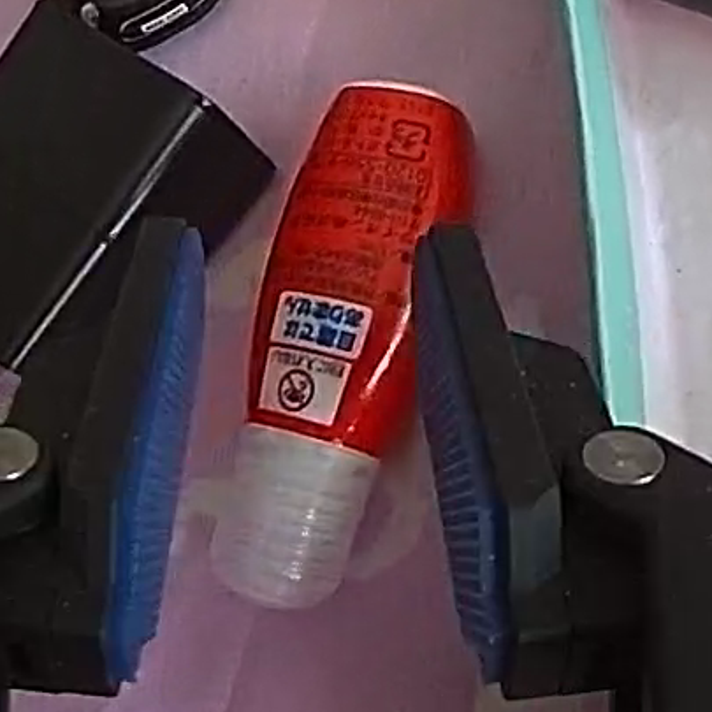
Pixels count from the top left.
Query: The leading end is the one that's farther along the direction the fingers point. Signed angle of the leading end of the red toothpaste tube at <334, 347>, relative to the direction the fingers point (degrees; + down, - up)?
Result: -48
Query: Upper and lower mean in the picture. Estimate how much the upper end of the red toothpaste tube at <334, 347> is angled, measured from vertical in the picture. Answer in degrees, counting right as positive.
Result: 14
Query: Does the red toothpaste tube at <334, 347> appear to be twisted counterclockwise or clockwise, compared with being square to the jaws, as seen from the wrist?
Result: Clockwise.
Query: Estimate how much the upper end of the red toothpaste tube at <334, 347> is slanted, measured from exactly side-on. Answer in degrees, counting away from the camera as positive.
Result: 8
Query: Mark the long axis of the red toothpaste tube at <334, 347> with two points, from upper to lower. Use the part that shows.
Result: <394, 84> and <269, 605>
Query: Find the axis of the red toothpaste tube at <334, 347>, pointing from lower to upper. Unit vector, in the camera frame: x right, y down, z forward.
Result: [0.22, -0.97, 0.13]
